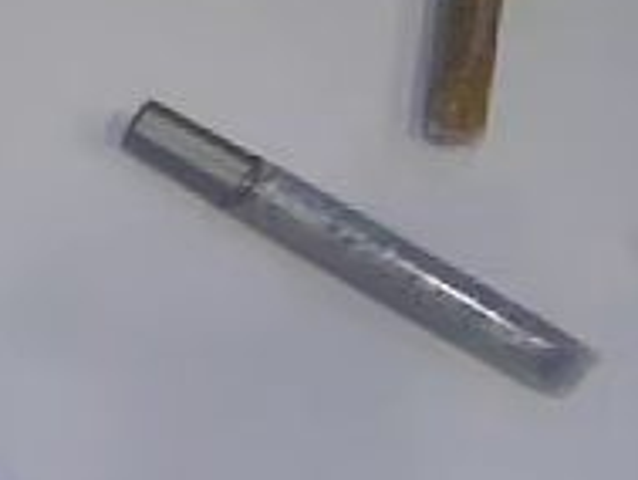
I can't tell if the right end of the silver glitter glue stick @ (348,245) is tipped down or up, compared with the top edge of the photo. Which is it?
down
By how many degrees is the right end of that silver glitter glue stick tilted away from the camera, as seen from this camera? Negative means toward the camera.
16
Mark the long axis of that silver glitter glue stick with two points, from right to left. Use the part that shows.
(577,383) and (134,116)
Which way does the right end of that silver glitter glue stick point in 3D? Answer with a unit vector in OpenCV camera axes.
(0.80, 0.54, 0.25)
